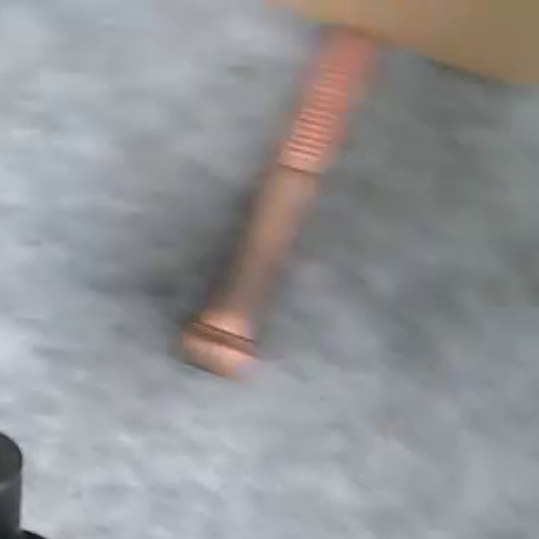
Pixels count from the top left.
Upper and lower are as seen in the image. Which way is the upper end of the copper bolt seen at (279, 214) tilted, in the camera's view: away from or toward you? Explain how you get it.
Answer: Ends: upper (357, 31); lower (211, 371)
Axis, lower to upper (right, down, forward): [0.35, -0.91, 0.22]
Result: away from me
